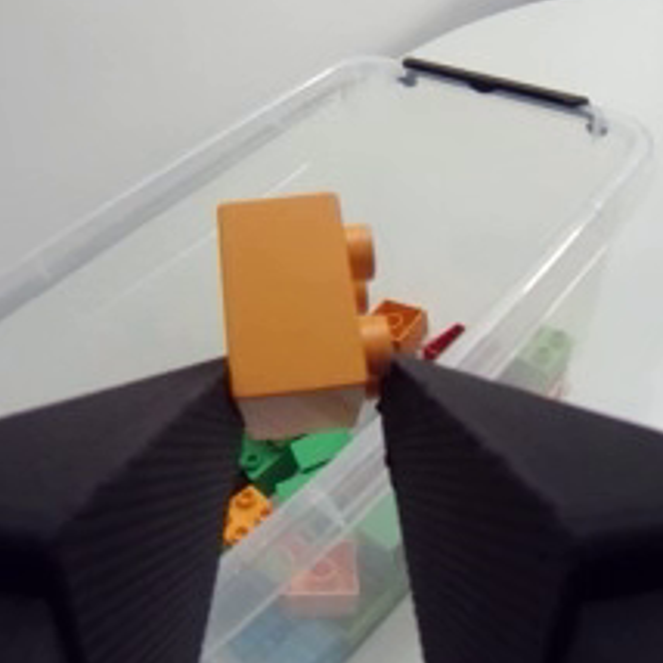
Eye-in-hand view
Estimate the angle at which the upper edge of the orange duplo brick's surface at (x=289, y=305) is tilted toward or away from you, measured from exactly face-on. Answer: 19° away
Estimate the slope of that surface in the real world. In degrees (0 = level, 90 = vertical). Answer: 30°
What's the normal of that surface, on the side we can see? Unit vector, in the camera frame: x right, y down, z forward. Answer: x=0.02, y=-0.29, z=-0.96
